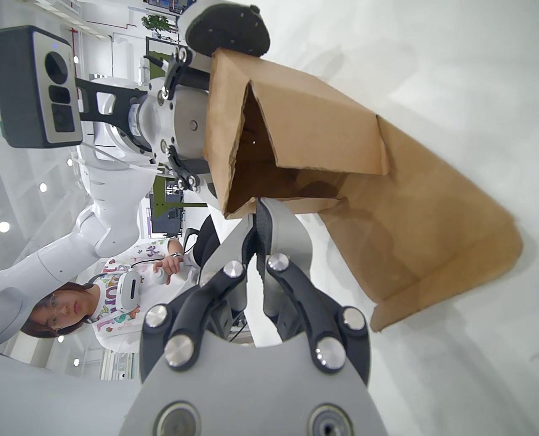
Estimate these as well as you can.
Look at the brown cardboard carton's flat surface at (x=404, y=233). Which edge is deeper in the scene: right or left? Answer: The left edge
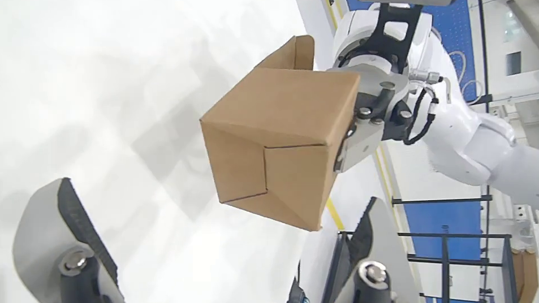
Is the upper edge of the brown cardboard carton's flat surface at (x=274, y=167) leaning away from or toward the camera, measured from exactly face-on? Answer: Toward
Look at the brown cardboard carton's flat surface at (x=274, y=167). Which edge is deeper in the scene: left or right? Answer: The left edge
